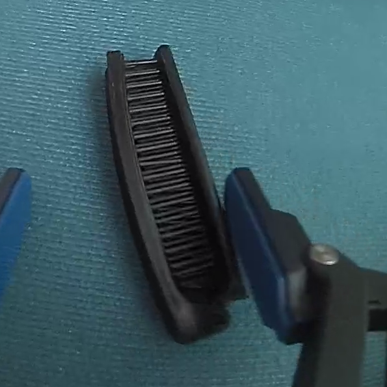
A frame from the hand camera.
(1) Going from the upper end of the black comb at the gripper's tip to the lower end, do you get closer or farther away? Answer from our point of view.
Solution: closer
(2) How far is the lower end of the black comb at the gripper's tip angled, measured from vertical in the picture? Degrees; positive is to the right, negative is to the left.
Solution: 14
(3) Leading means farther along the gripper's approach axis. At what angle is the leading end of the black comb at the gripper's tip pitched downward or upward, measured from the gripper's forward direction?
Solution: up by 41 degrees
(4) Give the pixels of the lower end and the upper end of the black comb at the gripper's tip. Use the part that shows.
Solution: (206, 338) and (131, 46)
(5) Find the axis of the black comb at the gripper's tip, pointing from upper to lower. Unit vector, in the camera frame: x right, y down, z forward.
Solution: (0.26, 0.93, -0.24)
